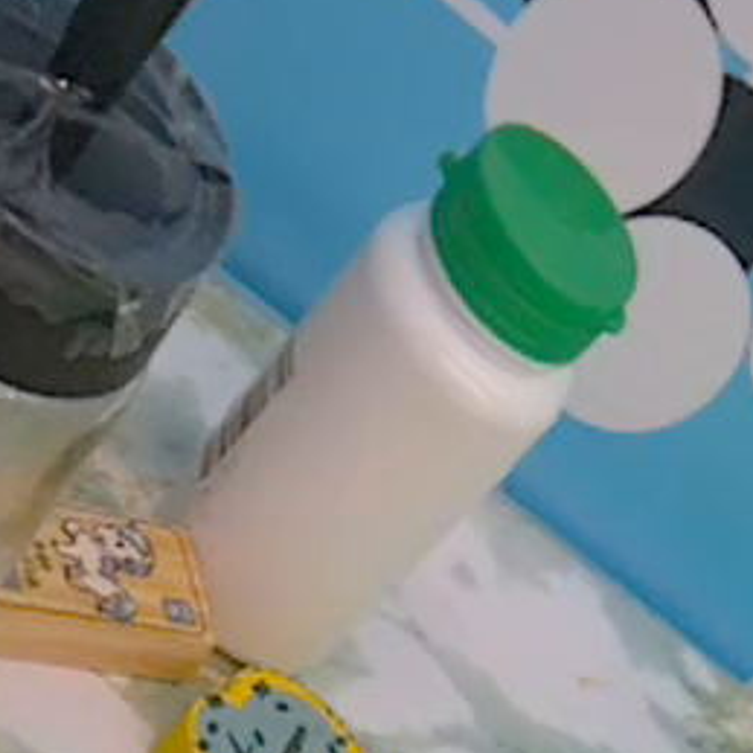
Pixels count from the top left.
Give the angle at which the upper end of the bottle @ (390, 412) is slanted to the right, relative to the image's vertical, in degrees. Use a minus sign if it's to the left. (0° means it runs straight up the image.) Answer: 37
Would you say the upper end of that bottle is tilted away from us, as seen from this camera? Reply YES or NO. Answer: NO
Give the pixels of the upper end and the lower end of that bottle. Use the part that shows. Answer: (580, 162) and (219, 639)
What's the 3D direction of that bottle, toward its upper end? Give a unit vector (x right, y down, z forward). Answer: (0.58, -0.69, -0.44)
